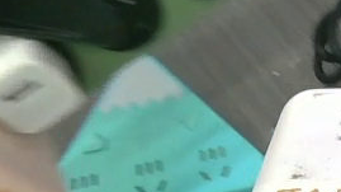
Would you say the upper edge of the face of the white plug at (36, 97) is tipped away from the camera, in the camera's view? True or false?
False
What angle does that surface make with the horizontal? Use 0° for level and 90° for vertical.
75 degrees
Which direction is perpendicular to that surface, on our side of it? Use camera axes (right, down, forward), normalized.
(0.28, 0.44, -0.85)
